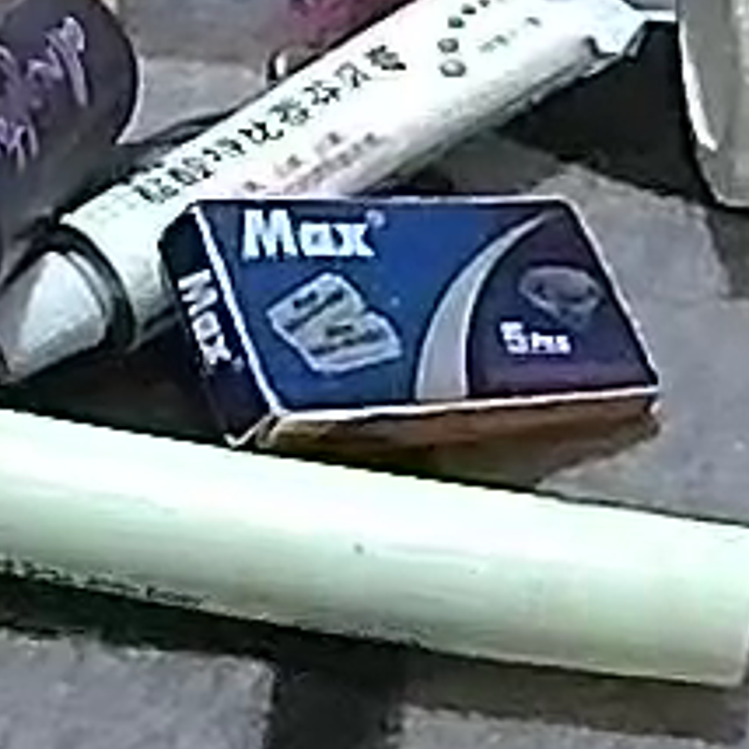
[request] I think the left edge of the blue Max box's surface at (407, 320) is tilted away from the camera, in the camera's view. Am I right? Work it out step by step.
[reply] Normal (right, down, forward): (0.41, -0.58, -0.70)
Result: No.
